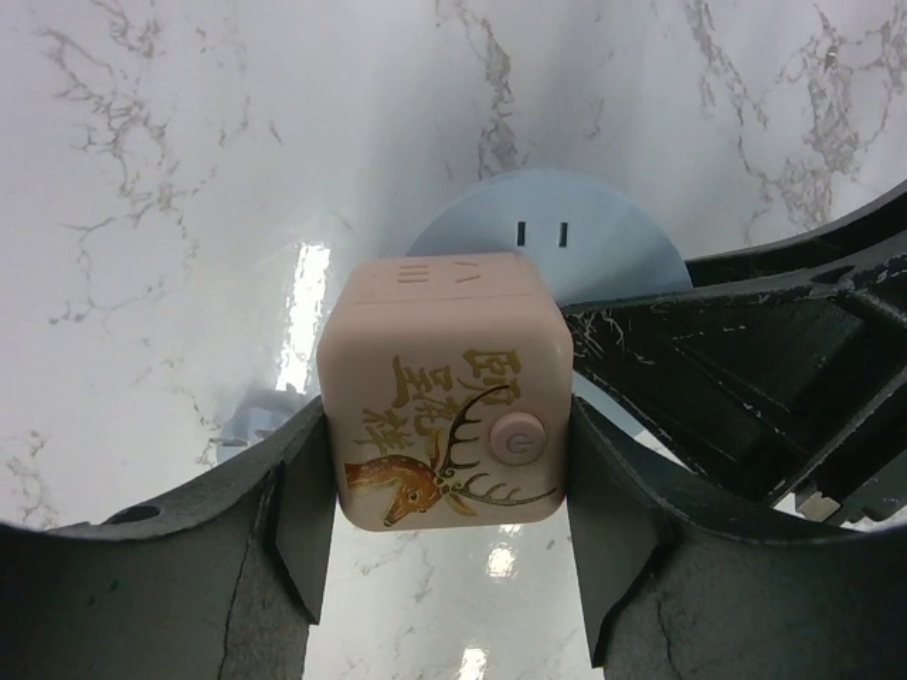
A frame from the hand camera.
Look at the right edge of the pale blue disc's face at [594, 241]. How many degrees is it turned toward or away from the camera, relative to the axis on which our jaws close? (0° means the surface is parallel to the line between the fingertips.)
5° away
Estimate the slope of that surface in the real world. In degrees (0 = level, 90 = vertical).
7°
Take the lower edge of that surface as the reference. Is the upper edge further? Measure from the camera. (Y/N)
N
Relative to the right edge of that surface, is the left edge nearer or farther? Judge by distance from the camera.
nearer
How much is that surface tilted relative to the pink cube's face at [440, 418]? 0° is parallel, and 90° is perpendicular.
2°
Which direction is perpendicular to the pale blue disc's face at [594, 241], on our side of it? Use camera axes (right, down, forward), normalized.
(0.07, 0.31, -0.95)
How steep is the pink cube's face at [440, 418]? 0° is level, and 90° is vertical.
10°
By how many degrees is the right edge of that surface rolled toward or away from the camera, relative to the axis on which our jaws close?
3° away
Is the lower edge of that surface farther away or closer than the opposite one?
farther away
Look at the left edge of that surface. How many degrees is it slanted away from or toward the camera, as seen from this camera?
2° toward
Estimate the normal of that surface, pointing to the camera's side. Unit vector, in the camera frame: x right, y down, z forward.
(0.05, 0.34, -0.94)
